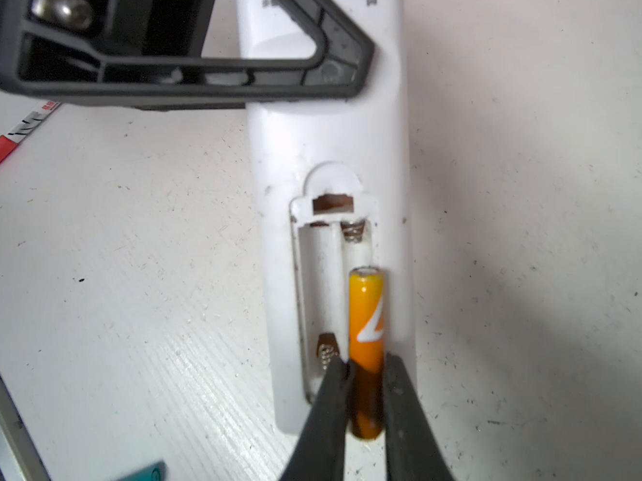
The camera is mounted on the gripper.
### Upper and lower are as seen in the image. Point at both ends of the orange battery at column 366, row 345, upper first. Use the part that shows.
column 365, row 267 and column 368, row 439

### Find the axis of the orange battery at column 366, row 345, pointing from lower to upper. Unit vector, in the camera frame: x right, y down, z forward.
(-0.02, -0.99, -0.12)

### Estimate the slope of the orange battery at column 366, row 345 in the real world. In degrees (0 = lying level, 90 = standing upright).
20°

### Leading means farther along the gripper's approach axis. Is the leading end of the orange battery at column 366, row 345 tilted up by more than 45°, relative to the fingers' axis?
yes

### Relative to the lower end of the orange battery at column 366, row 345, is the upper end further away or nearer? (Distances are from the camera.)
nearer

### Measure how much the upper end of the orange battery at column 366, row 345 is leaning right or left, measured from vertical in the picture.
left by 1°

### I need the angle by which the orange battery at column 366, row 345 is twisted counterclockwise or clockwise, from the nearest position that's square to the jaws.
counterclockwise by 1°

